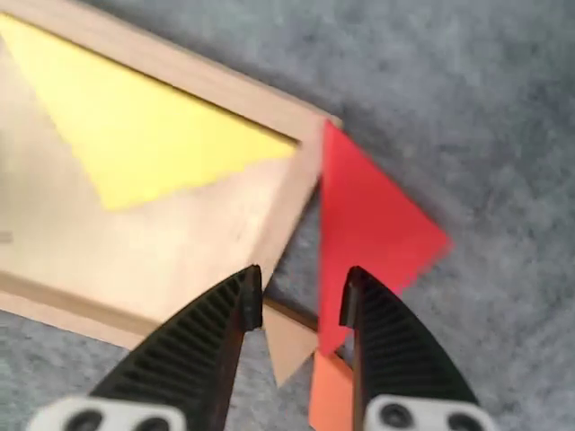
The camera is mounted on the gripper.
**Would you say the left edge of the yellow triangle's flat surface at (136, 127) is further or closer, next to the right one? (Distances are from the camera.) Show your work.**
Normal (right, down, forward): (-0.07, 0.47, -0.88)
Result: Further

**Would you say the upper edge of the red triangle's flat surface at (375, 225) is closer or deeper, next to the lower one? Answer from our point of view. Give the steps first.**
Normal (right, down, forward): (-0.02, 0.44, -0.90)
Result: Closer

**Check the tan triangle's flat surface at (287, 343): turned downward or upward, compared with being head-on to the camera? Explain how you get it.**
Normal (right, down, forward): (-0.02, 0.45, -0.89)
Result: Downward

